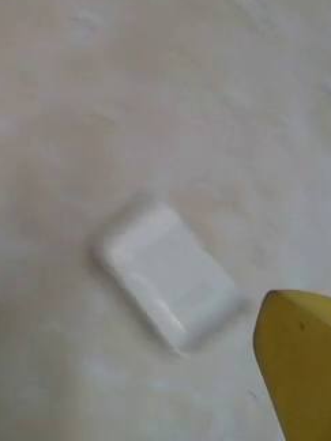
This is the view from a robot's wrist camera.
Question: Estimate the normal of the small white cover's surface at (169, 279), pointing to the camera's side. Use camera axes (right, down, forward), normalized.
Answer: (0.08, -0.16, -0.98)

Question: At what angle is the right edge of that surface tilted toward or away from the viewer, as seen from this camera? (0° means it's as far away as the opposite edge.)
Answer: Away by 5 degrees

